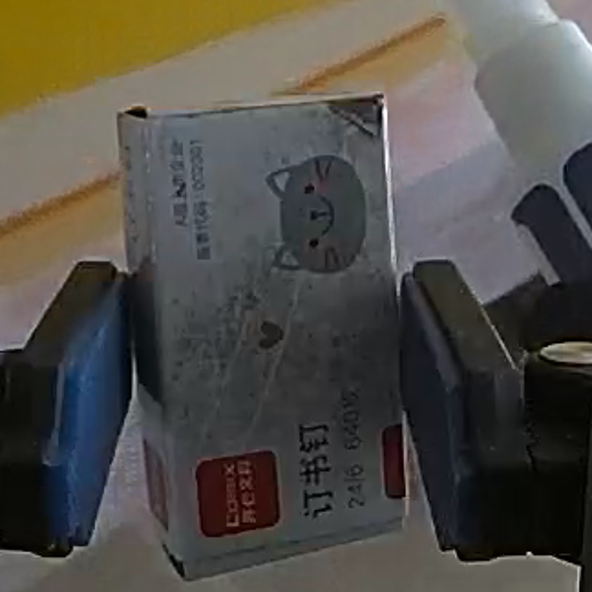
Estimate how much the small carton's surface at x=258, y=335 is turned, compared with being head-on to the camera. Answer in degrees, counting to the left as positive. -16
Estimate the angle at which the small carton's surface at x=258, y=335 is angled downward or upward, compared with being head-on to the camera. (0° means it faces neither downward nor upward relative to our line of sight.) 7 deg down
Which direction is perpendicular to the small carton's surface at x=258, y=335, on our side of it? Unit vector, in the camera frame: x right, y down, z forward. x=0.29, y=0.09, z=-0.95
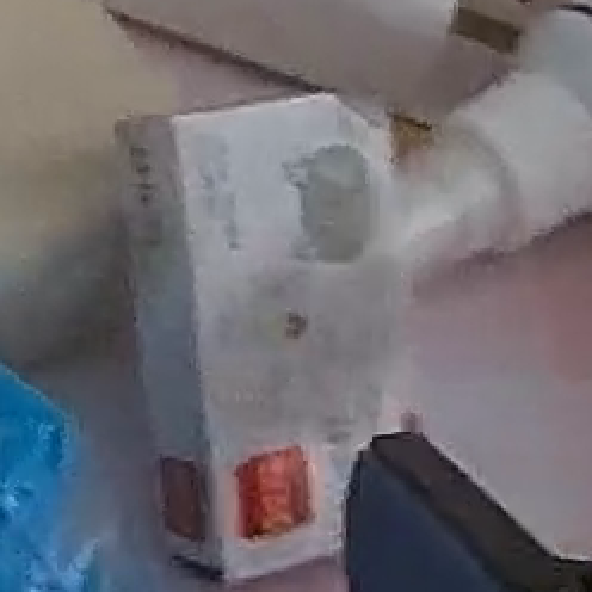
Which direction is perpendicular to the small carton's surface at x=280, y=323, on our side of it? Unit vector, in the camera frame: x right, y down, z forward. x=0.51, y=0.04, z=-0.86
